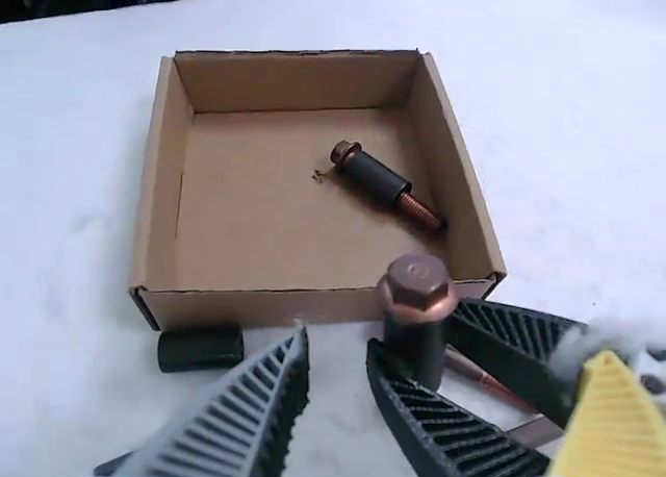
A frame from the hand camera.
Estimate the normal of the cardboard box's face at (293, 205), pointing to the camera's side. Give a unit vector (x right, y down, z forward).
[0.02, -0.54, -0.84]

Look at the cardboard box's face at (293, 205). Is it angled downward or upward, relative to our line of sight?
upward

